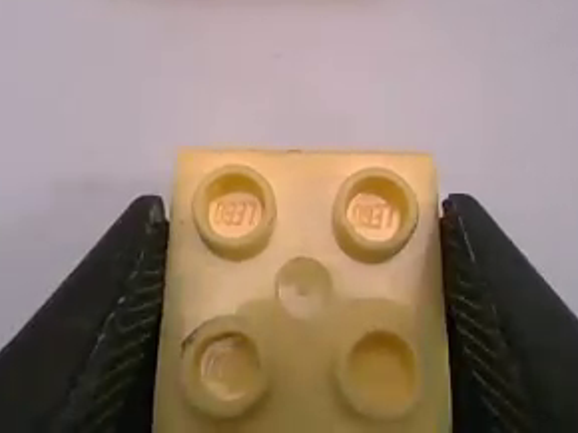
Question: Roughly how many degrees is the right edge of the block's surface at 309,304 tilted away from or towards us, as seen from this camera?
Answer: Away by 2 degrees

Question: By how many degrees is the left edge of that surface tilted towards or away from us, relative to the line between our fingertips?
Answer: Towards by 1 degree

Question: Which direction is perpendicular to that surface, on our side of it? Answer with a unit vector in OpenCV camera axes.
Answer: [0.01, -0.22, -0.97]

